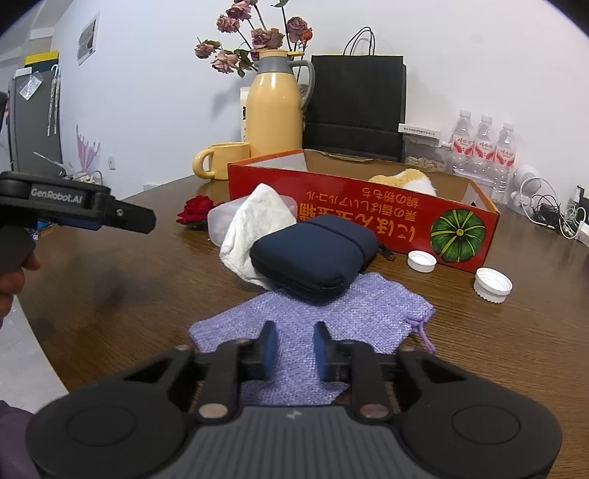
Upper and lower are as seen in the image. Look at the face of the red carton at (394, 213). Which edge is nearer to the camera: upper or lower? upper
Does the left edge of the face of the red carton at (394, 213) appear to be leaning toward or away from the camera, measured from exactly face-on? away
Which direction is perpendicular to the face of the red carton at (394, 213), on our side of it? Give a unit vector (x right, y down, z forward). [-0.46, 0.40, -0.80]
